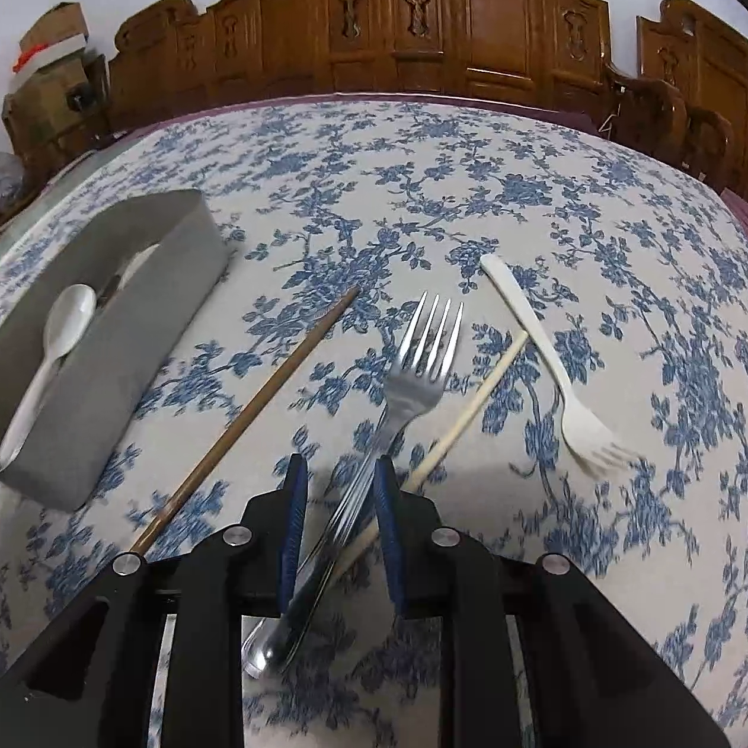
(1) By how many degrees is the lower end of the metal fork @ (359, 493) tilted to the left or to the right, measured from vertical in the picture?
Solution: to the left by 27°
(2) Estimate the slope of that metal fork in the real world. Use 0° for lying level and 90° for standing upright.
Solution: 1°
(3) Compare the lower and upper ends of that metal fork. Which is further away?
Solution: the upper end
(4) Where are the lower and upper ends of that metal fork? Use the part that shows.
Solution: (255, 677) and (449, 297)
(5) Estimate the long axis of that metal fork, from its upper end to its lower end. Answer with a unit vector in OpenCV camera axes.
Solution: (-0.41, 0.76, -0.51)
